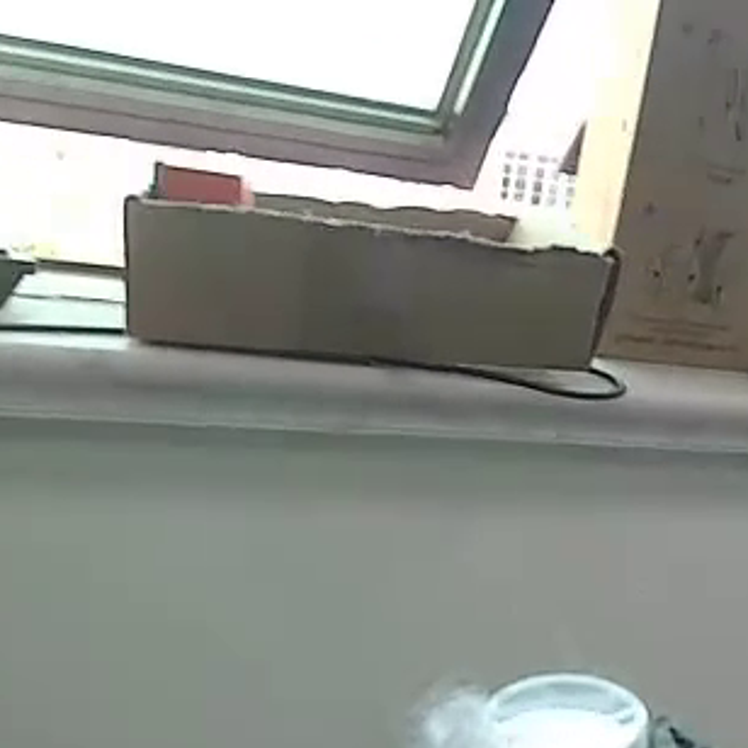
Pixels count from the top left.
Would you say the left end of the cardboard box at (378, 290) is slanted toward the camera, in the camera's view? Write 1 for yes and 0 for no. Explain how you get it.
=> Ends: left (125, 274); right (612, 305)
Axis, right to left (right, down, forward): [-0.98, -0.02, -0.21]
Result: 1
